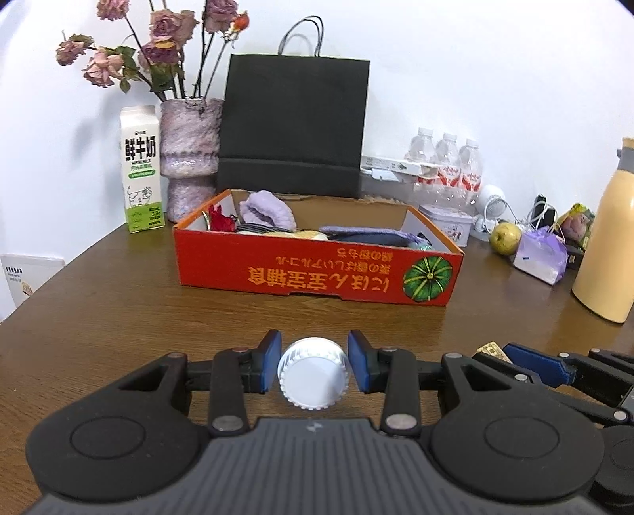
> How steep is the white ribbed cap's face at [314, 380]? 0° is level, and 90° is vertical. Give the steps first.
Normal (right, down, forward): x=0.00, y=-0.01, z=-1.00
Up: x=0.09, y=-0.91, z=-0.40
Result: 66°
